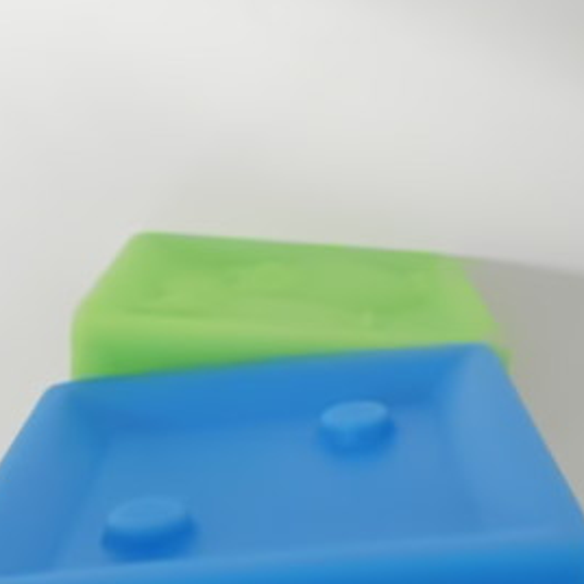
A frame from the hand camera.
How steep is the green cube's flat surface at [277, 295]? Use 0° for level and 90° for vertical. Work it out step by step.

Normal (right, down, forward): x=0.07, y=-0.96, z=-0.27
Up: x=-0.02, y=0.24, z=-0.97
Result: 88 degrees

